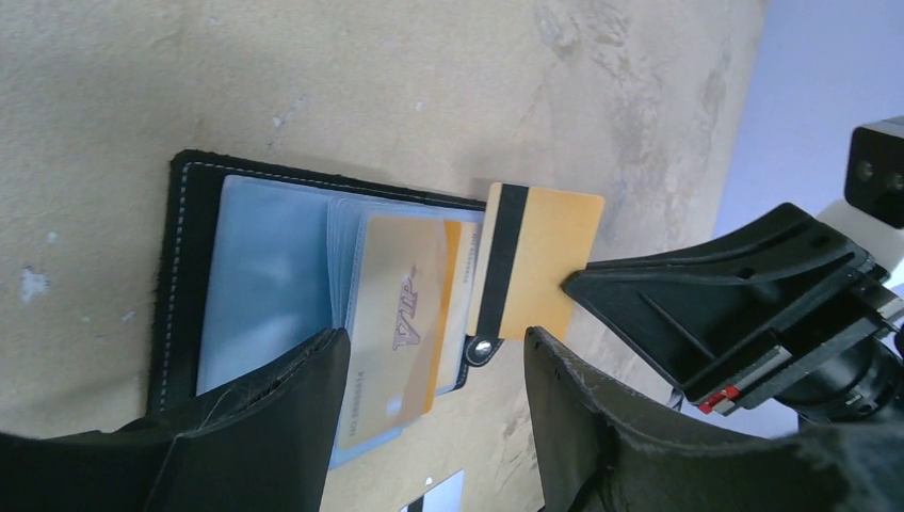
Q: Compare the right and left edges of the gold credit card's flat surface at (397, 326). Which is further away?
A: Right
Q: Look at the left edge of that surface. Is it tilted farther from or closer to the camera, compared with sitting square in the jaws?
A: Closer
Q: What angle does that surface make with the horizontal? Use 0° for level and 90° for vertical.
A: 5°
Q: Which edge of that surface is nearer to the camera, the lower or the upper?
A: Upper
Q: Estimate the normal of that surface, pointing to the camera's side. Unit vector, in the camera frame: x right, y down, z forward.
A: [0.79, 0.22, -0.58]
